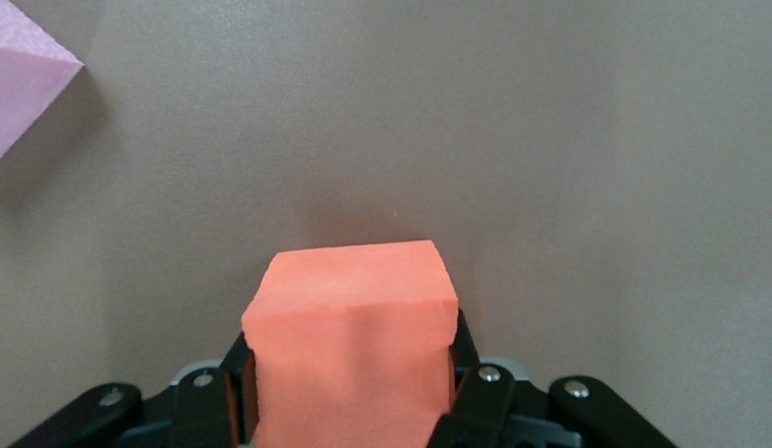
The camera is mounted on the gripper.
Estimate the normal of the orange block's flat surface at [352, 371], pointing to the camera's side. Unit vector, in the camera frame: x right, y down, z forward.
x=0.05, y=0.19, z=-0.98

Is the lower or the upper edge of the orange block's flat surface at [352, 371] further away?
lower

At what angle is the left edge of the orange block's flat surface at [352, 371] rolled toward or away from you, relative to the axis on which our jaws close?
3 deg toward

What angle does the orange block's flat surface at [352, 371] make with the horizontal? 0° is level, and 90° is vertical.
1 deg

